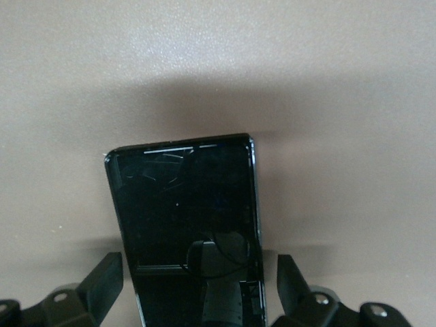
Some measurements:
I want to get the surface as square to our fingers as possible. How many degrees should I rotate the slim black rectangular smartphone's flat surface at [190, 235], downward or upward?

turn it up by 7 deg

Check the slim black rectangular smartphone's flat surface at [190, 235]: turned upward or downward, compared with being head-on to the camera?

down

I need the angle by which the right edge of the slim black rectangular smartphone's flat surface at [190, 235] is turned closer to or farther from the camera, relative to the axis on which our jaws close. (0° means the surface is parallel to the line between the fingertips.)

closer by 2 deg

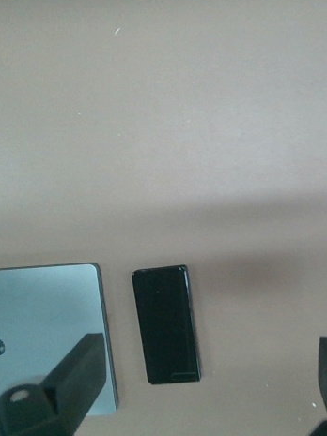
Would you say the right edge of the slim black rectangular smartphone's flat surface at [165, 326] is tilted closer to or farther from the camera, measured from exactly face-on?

closer

